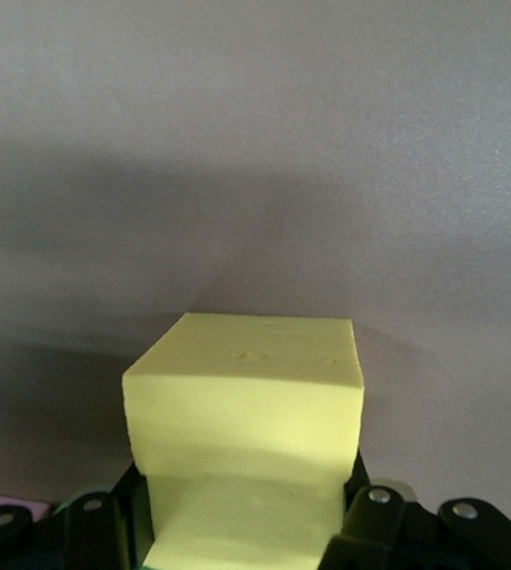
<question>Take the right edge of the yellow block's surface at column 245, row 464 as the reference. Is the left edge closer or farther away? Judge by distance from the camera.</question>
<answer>Farther away.</answer>
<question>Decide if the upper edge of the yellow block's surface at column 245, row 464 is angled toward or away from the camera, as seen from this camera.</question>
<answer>Toward the camera.</answer>
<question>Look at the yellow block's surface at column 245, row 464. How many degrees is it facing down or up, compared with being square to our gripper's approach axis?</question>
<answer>8 degrees down.</answer>
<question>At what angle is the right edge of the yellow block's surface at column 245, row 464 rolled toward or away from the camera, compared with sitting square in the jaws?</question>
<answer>5 degrees toward the camera.</answer>
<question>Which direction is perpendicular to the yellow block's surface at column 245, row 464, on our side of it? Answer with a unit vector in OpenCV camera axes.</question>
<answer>[-0.14, 0.25, -0.96]</answer>
